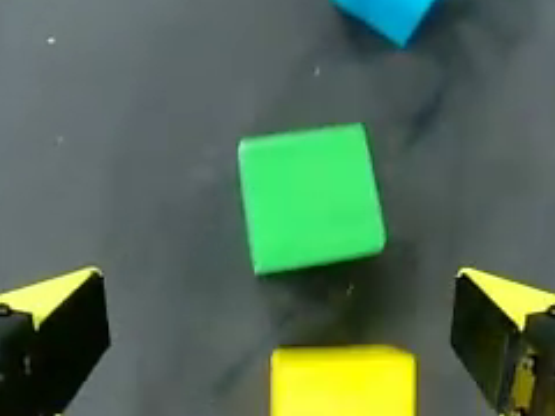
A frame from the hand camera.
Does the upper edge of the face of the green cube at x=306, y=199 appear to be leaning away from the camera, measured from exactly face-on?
yep
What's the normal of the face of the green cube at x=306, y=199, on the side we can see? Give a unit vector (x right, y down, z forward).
[0.04, -0.14, -0.99]
